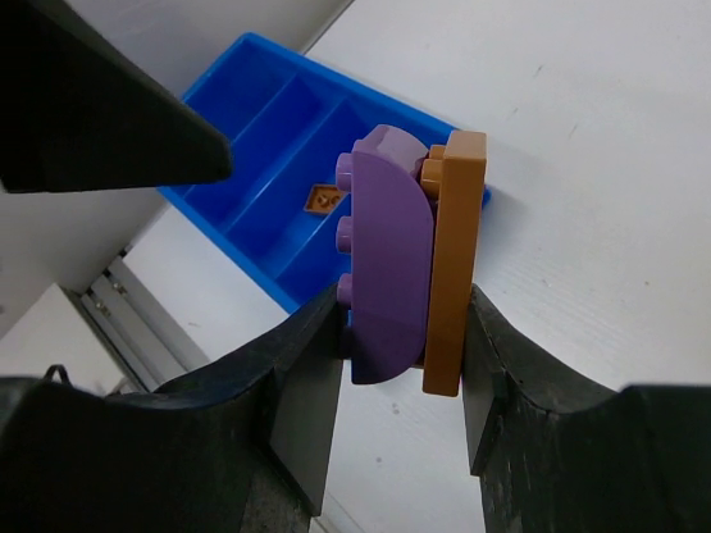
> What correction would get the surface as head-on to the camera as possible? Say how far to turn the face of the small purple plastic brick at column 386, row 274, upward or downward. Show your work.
Normal (right, down, forward): [-0.20, 0.39, -0.90]
Result: Turn it 24° up
